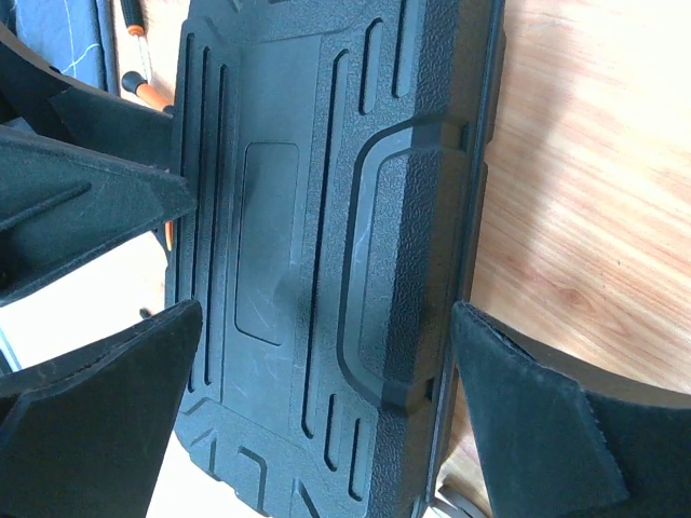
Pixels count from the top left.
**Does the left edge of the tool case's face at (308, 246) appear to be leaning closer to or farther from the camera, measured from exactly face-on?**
Farther.

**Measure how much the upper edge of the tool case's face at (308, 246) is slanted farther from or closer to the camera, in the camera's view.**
4 deg closer.

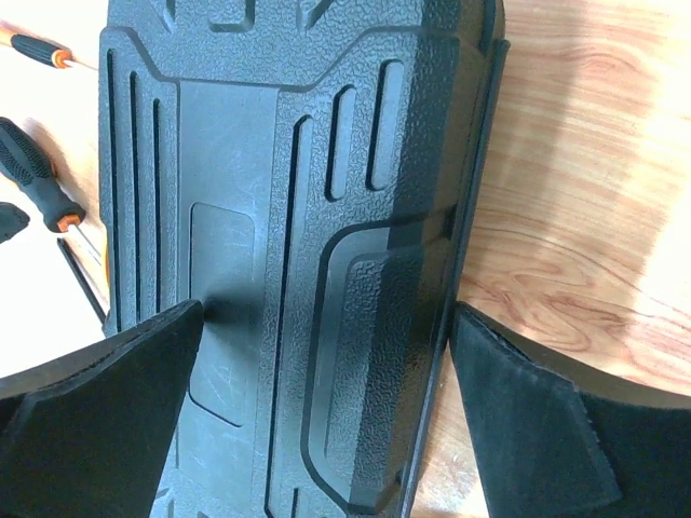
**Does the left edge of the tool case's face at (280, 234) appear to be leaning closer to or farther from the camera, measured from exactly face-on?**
Farther.

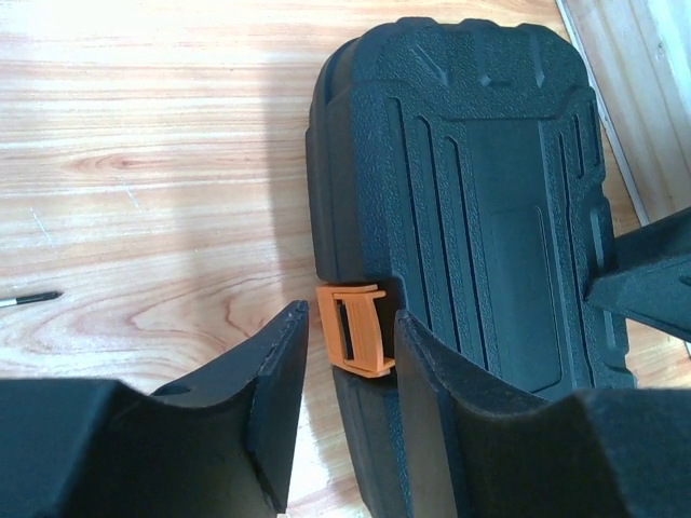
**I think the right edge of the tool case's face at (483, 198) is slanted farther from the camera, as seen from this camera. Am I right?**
Yes.

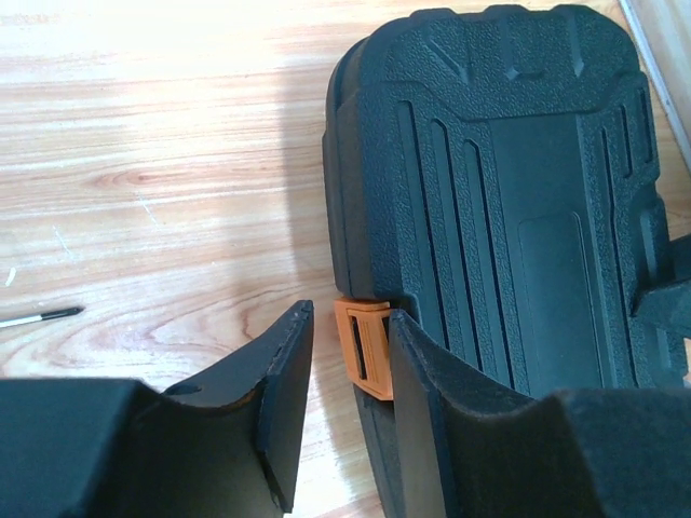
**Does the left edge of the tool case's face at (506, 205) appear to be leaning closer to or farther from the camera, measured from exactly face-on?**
Closer.

